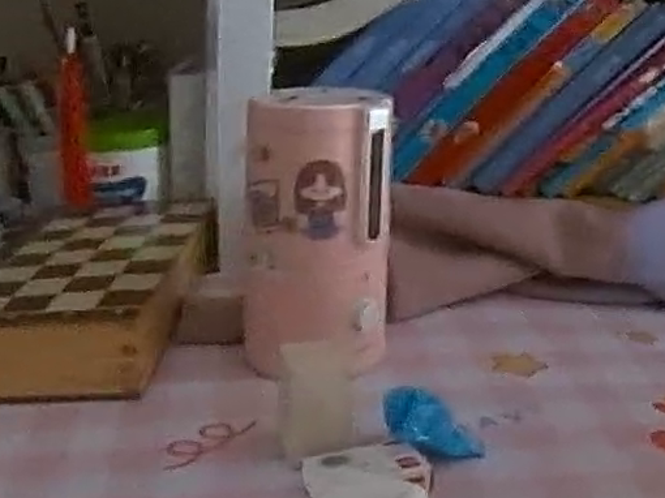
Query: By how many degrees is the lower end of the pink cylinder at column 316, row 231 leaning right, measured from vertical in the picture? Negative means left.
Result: 0
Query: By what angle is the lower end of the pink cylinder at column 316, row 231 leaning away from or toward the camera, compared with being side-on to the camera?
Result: 16° away
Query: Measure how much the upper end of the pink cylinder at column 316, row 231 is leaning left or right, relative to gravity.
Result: 1° left
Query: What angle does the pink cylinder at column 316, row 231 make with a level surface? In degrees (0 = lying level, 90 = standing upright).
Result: 89°
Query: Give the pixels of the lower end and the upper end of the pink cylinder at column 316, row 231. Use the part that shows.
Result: column 318, row 375 and column 318, row 89
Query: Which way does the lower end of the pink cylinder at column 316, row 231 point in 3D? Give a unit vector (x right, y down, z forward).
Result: [0.01, 0.96, 0.29]
